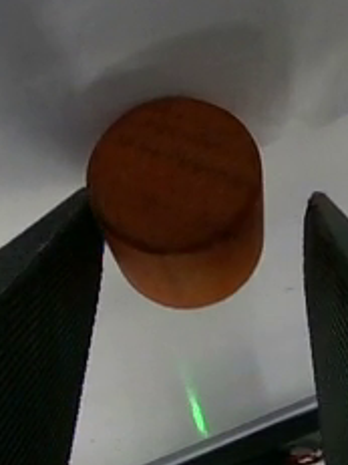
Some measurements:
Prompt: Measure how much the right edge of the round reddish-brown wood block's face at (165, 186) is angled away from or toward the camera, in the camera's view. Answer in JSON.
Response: {"direction": "toward", "degrees": 3}

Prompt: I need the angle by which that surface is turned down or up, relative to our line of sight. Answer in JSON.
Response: {"direction": "up", "degrees": 10}

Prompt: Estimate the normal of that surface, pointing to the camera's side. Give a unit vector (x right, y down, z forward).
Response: [-0.04, -0.12, -0.99]

